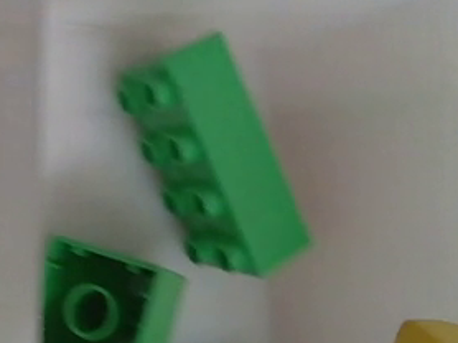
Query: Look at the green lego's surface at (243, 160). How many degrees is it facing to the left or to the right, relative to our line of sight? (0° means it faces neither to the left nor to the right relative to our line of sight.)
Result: 34 degrees to the right
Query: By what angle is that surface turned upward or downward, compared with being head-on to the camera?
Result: 1 degree upward
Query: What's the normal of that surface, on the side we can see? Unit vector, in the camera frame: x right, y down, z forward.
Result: [0.53, 0.00, -0.85]
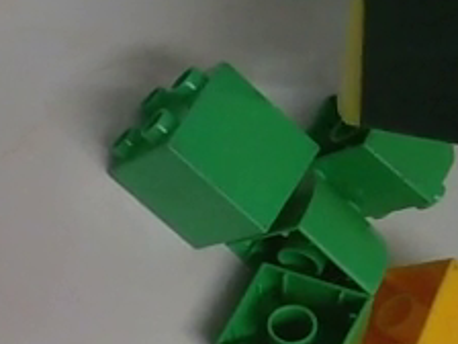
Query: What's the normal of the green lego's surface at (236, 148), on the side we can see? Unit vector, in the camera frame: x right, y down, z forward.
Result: [0.58, -0.23, -0.79]
